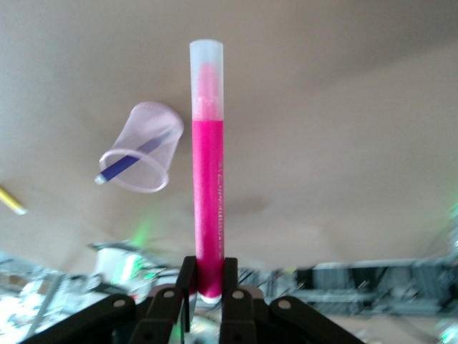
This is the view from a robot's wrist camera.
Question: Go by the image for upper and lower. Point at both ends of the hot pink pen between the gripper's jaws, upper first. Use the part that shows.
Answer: (205, 39) and (210, 303)

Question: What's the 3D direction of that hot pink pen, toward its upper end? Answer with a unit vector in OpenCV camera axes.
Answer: [-0.01, -0.98, -0.19]

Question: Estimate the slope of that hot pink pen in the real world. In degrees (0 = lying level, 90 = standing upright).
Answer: 41 degrees

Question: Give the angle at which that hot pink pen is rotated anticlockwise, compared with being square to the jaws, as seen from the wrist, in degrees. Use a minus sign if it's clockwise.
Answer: 0

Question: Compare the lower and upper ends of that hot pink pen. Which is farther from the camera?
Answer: The lower end

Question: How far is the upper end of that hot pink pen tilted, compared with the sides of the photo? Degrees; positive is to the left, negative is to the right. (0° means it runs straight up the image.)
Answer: 1

